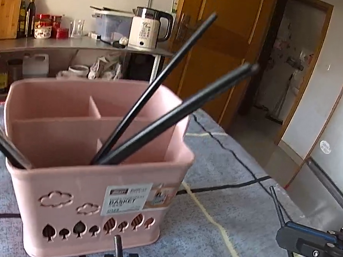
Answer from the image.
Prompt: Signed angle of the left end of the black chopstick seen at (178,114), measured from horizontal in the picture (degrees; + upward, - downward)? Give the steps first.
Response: Ends: left (100,168); right (256,64)
Result: -34

